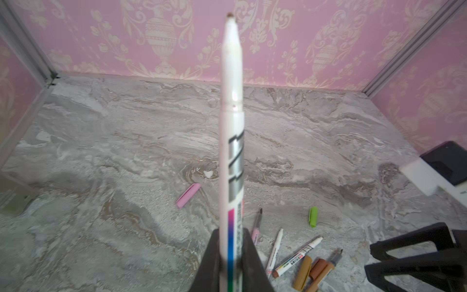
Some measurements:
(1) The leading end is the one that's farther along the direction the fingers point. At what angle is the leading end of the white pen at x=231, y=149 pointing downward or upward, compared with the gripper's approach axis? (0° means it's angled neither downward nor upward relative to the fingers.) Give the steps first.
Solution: Ends: upper x=232, y=13; lower x=230, y=291
Axis, lower to upper (right, down, forward): [0.01, -0.98, -0.18]
Fingers: [-0.02, -0.46, 0.89]
Result: up by 73 degrees
